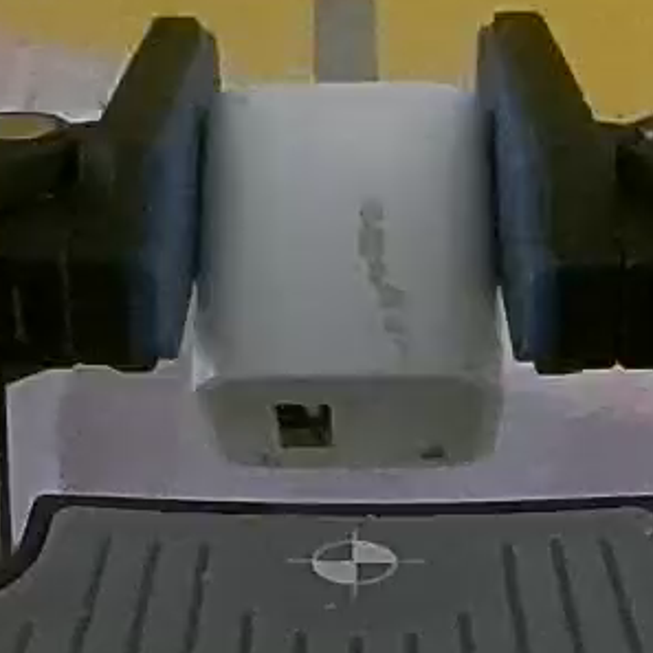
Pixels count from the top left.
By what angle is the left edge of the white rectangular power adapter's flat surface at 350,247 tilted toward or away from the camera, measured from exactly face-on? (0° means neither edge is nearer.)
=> 3 degrees away
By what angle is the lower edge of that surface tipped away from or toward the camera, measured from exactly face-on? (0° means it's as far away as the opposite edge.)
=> 8 degrees toward
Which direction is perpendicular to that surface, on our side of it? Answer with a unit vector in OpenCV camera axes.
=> (-0.06, -0.09, -0.99)
